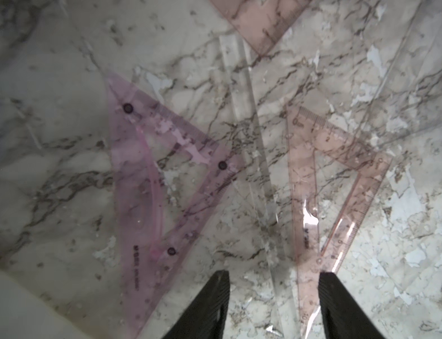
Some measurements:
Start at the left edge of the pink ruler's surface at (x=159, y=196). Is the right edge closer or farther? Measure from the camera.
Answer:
Closer.
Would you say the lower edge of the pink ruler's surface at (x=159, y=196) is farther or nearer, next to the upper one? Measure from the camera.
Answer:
Farther.
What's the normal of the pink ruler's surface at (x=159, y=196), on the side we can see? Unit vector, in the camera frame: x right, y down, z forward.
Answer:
[-0.12, 0.16, -0.98]
